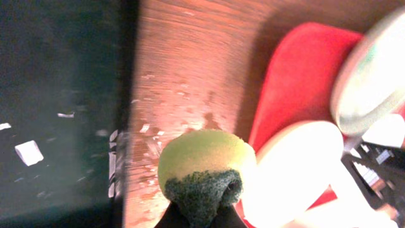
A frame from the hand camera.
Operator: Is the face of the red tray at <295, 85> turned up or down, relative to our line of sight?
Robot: down
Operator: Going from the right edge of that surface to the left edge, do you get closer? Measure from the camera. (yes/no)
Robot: yes
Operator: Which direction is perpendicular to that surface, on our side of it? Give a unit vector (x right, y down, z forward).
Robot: x=0.41, y=0.40, z=-0.82
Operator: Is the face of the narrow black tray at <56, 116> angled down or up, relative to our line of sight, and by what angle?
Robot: 24° down
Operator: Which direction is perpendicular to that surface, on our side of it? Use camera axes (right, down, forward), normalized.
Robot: x=0.41, y=0.39, z=-0.82
